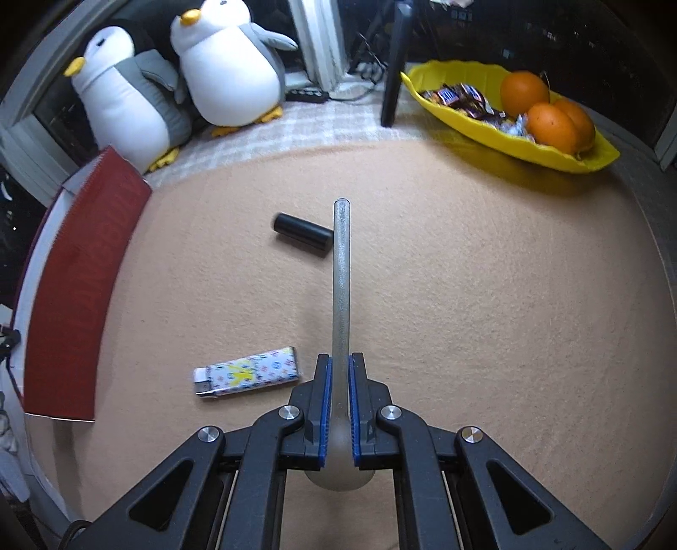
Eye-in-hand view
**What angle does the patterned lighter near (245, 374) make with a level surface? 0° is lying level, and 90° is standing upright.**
0 deg

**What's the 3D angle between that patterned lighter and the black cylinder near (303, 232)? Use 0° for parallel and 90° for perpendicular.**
45 deg

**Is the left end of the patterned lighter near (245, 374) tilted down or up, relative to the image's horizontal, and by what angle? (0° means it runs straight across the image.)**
13 deg down

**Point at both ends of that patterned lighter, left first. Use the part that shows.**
(193, 385) and (298, 361)

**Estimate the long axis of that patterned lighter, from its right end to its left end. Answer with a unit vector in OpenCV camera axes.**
x=-0.96, y=0.29, z=0.02

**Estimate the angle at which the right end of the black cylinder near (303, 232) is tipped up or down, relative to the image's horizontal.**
22 deg down

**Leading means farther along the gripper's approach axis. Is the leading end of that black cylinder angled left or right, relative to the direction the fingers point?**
left

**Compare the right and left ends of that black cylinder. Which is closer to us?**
the right end

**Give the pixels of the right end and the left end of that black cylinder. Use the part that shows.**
(333, 244) and (273, 219)

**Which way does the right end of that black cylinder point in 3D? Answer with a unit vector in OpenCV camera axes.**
x=0.86, y=0.41, z=-0.31

